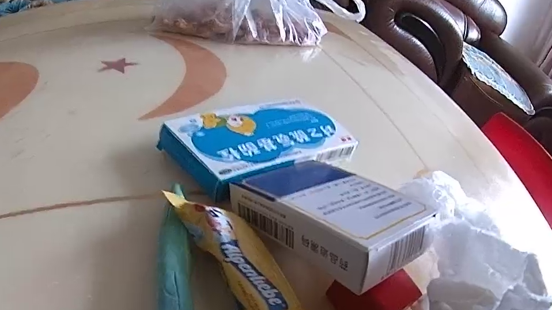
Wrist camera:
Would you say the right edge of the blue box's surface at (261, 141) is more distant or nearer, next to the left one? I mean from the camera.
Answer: more distant
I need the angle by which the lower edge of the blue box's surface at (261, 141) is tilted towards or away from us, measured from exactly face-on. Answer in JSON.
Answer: {"direction": "towards", "degrees": 55}
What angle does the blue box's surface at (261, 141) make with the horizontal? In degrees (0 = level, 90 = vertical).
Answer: 2°
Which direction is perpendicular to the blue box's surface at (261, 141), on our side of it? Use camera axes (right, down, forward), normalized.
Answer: (0.22, -0.78, -0.59)
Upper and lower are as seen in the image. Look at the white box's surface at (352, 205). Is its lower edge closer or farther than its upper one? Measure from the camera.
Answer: closer
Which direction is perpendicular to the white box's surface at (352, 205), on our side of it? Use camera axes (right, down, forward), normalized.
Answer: (-0.02, -0.95, -0.30)
